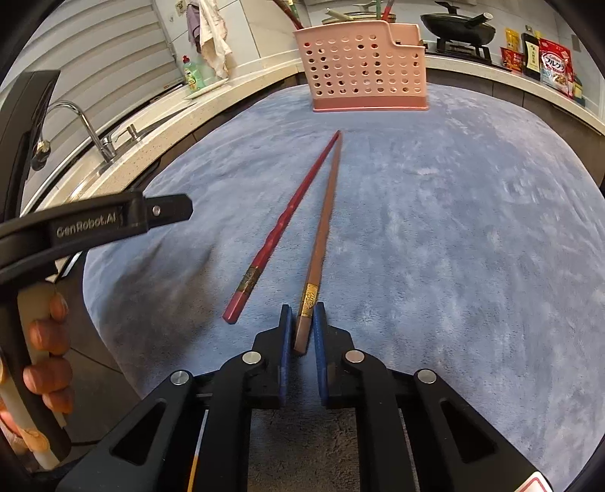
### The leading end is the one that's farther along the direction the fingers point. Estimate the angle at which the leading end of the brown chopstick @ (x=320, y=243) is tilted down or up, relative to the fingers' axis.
up by 39 degrees

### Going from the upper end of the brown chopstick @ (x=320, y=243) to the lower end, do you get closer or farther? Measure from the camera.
closer

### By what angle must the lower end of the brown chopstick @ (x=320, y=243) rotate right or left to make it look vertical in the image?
turn it right by 11 degrees

